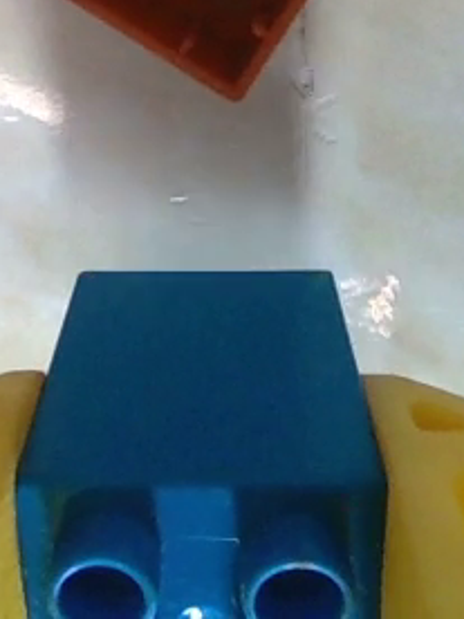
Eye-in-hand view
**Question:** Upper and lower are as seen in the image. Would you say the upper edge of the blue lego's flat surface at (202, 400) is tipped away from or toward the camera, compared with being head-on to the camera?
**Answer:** away

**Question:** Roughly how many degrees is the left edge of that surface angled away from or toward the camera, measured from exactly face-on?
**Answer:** away by 2 deg

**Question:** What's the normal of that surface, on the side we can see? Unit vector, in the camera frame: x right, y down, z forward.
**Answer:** x=0.00, y=-0.84, z=-0.55

